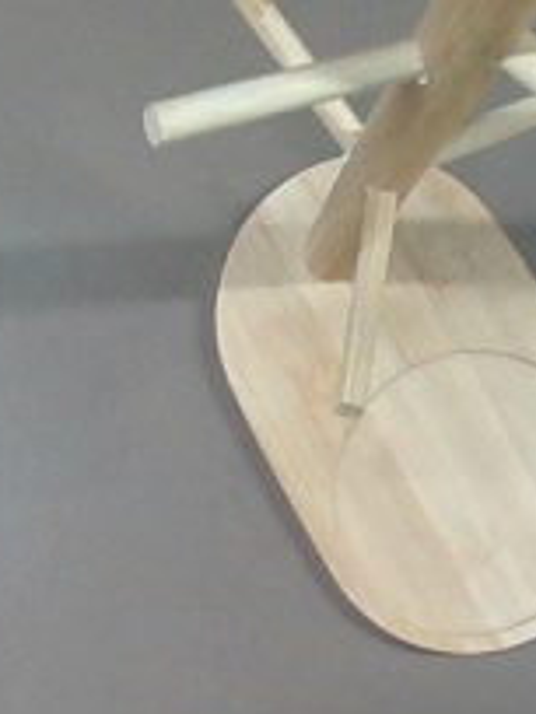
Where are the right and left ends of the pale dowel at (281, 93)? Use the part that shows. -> (422, 56) and (145, 128)
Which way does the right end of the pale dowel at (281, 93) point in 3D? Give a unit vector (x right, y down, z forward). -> [0.83, -0.25, 0.49]
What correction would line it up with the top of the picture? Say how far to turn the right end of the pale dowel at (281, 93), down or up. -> turn it 15° down
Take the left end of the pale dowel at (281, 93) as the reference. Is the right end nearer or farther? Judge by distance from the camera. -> farther
